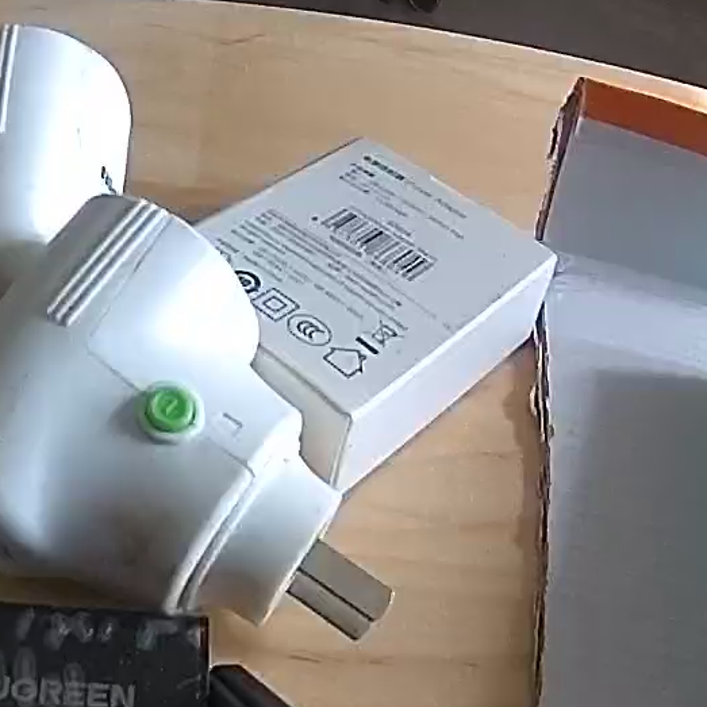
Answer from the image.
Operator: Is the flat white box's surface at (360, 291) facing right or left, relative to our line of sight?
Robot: right
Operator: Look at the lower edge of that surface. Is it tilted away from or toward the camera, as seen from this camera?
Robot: toward
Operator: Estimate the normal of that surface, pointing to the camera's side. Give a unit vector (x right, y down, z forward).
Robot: x=0.16, y=-0.71, z=-0.68
